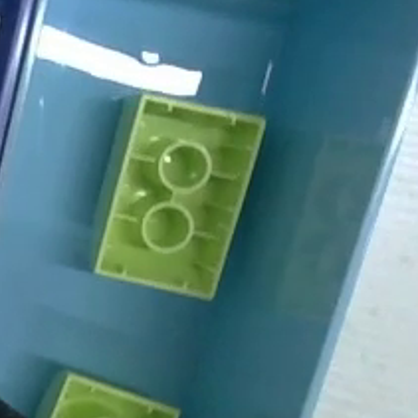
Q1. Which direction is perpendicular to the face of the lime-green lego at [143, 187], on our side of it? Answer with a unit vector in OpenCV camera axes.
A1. (0.22, 0.04, -0.97)

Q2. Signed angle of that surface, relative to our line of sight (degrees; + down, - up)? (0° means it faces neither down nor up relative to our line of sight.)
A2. 1

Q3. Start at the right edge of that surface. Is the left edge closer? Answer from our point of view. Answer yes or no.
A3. yes

